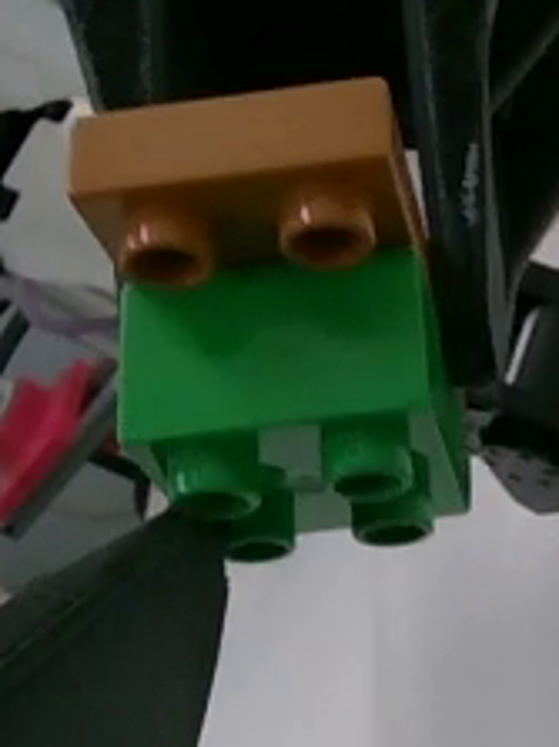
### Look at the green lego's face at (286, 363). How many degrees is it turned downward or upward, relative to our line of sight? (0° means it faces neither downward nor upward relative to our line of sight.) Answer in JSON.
{"direction": "up", "degrees": 26}

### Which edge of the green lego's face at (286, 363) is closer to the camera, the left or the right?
The right edge.

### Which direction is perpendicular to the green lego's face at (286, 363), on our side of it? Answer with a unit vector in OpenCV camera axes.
[-0.28, -0.42, -0.86]

